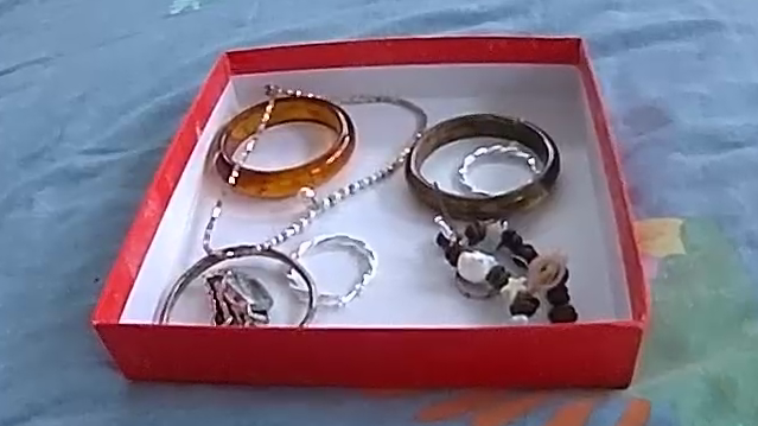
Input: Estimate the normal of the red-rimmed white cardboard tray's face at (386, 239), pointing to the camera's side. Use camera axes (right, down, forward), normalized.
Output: x=-0.12, y=-0.75, z=-0.65
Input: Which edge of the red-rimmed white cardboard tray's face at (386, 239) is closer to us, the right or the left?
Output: Right.
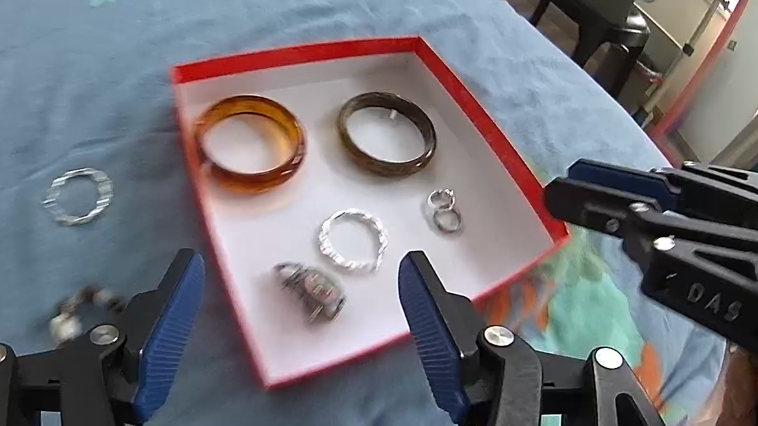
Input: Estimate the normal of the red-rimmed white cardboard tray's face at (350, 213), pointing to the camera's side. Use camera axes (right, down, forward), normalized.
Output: x=0.28, y=-0.49, z=-0.83
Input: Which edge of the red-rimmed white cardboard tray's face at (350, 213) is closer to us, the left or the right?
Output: Left.
